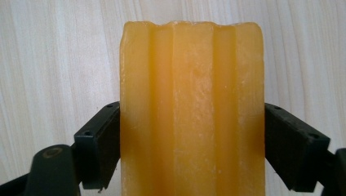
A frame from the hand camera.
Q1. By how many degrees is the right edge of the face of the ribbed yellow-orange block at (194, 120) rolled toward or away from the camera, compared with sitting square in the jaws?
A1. 1° toward the camera.

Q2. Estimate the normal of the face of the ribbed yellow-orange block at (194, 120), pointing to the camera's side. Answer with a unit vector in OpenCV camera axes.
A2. x=0.00, y=-0.01, z=-1.00

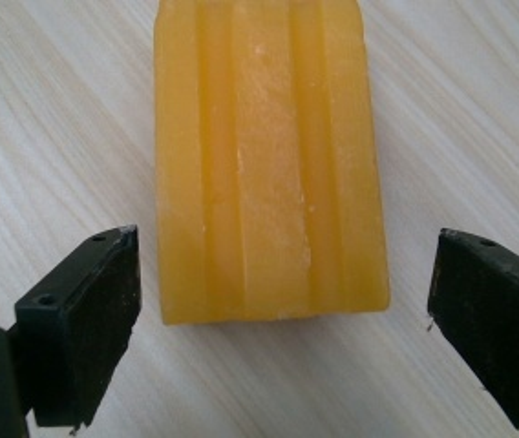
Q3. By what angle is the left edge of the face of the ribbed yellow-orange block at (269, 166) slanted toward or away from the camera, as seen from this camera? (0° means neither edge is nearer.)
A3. 6° toward the camera.

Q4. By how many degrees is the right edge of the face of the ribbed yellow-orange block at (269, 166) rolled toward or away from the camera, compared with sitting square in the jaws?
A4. 2° away from the camera.

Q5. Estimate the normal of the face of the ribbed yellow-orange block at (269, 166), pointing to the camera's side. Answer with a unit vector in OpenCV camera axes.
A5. x=0.07, y=-0.12, z=-0.99

